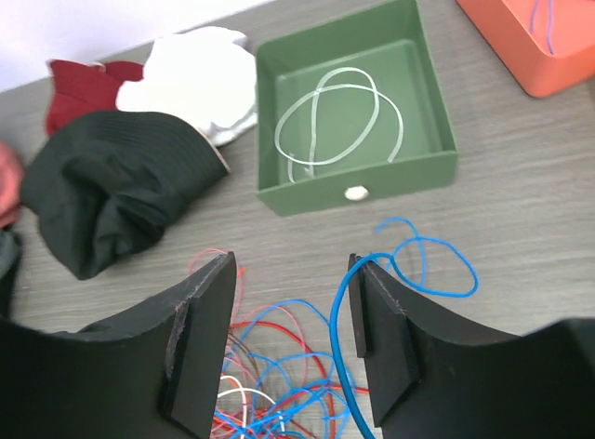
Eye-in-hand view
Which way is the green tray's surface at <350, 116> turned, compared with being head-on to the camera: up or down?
up

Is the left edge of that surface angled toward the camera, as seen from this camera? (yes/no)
no

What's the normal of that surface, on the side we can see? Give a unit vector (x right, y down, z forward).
x=-0.31, y=-0.33, z=-0.89

